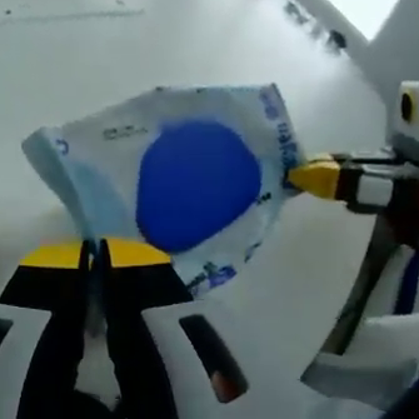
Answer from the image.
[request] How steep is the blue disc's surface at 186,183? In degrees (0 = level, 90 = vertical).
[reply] 18 degrees
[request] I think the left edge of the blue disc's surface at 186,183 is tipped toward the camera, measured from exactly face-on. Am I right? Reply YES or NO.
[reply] YES
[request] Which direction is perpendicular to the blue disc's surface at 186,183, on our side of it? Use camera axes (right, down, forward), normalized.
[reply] [0.70, -0.05, -0.71]
